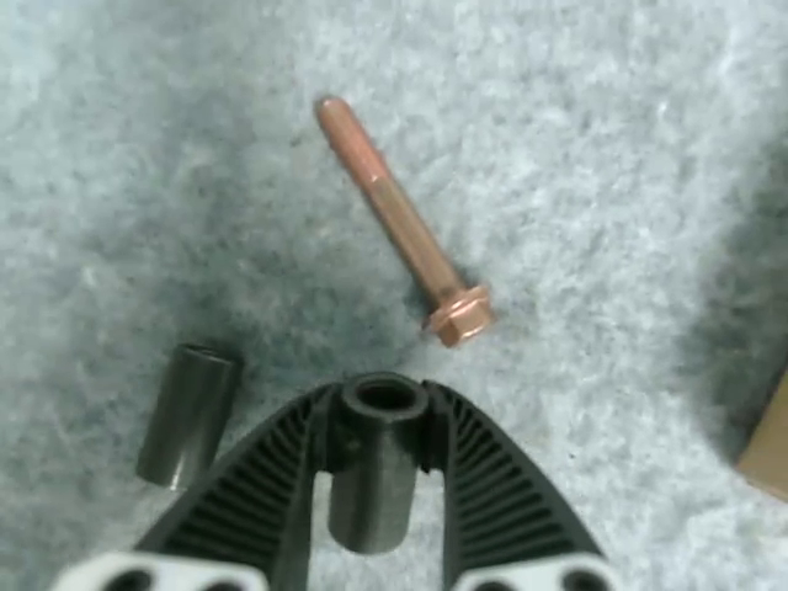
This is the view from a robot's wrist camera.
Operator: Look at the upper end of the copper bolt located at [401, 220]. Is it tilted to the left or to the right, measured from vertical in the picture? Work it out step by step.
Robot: Ends: upper [323, 98]; lower [474, 335]
Result: left
